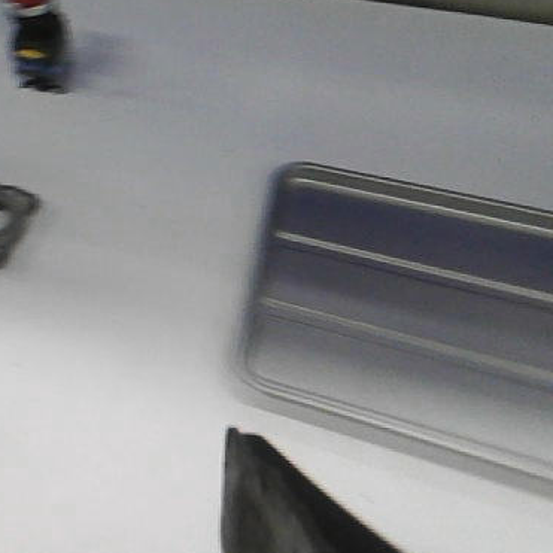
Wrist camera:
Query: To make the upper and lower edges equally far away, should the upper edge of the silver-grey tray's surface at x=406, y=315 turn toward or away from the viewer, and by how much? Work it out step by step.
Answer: Normal (right, down, forward): [0.14, -0.52, -0.84]
Result: turn it toward the viewer by 30°
